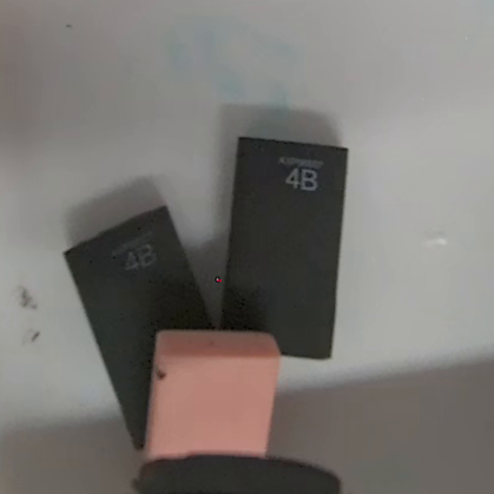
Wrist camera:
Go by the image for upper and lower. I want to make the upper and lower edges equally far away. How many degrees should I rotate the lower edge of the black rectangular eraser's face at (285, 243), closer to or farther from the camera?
Turn it 7° closer to the camera.
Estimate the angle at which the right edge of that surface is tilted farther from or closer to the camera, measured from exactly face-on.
5° farther.
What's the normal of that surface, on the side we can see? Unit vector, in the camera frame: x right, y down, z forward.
x=0.04, y=0.12, z=-0.99
